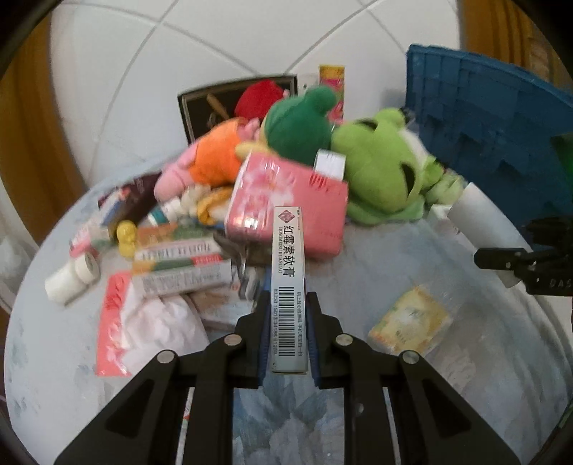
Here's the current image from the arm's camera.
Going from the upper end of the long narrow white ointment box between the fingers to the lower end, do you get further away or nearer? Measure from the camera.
Nearer

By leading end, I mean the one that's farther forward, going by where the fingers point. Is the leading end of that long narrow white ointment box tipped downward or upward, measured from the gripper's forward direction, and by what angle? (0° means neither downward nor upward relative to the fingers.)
43° up

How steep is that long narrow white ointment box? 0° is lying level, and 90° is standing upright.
13°

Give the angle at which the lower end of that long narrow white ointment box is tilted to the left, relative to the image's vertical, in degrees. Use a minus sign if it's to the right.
0

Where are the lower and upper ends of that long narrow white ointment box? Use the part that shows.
column 288, row 374 and column 287, row 206

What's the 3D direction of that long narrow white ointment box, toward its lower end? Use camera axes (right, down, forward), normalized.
(0.01, 0.83, -0.56)

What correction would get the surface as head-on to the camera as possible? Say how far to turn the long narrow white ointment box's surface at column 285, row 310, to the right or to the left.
0°

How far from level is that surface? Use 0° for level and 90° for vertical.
15°

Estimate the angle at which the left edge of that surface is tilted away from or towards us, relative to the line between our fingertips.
1° away

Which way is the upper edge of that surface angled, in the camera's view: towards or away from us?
Away

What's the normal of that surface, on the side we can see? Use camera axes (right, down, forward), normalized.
(0.00, -0.53, -0.85)

